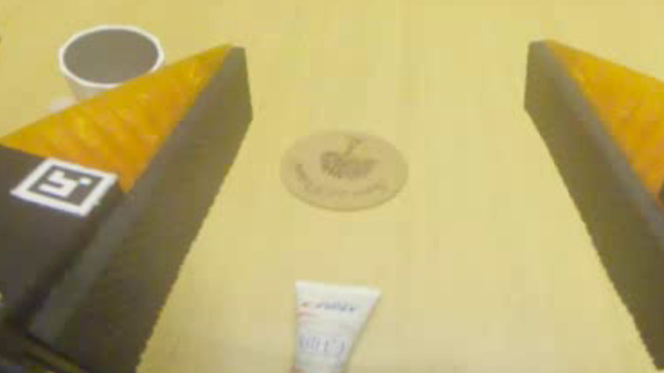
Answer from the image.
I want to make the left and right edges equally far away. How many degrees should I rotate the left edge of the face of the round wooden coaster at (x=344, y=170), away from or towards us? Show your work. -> Normal (right, down, forward): x=-0.01, y=-0.46, z=-0.89
Result: 0 degrees.
